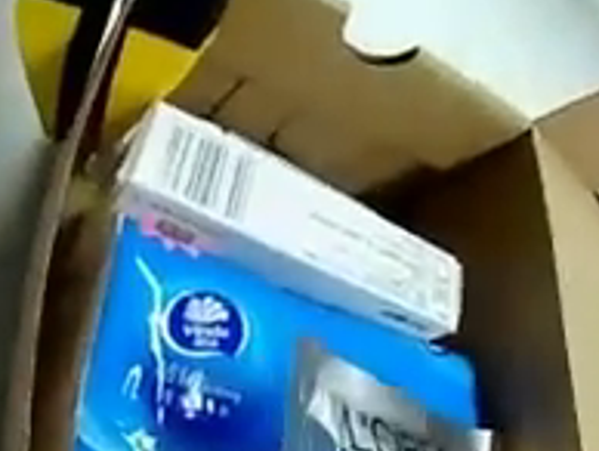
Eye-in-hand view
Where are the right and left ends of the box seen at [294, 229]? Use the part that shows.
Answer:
[463, 312] and [127, 148]
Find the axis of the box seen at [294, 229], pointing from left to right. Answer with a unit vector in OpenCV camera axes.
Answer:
(0.82, 0.41, 0.40)
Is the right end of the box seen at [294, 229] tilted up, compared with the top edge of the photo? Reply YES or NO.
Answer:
NO
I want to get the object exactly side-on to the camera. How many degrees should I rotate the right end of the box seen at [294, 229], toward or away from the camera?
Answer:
Turn it 25° toward the camera.
